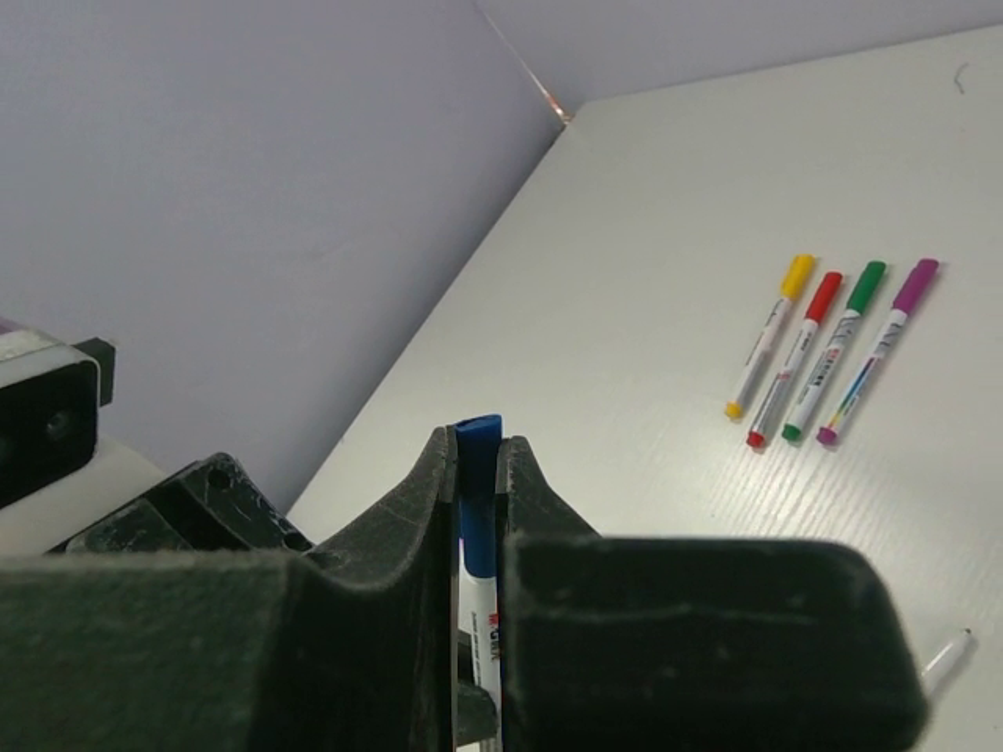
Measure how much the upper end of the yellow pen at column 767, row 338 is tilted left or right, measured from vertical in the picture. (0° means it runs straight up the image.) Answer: 25 deg right
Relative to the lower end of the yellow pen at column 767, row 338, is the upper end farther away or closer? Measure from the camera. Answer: farther away
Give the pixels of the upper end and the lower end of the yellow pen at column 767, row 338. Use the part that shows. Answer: column 806, row 254 and column 730, row 418
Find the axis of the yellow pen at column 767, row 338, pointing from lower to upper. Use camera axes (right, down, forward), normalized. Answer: x=0.49, y=-0.84, z=0.22
